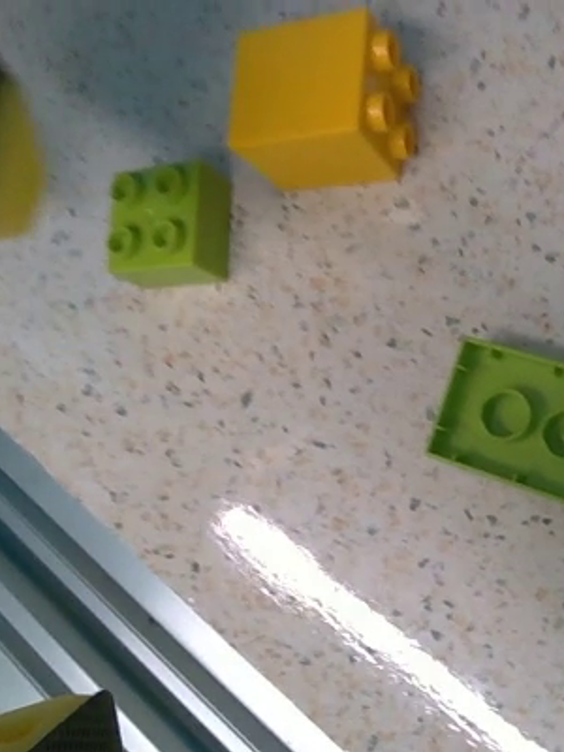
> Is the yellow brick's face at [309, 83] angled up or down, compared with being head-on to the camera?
Up.
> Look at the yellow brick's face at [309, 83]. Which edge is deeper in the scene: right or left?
Left.
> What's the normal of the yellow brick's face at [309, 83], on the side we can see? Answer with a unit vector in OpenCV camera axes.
[-0.48, -0.15, -0.86]
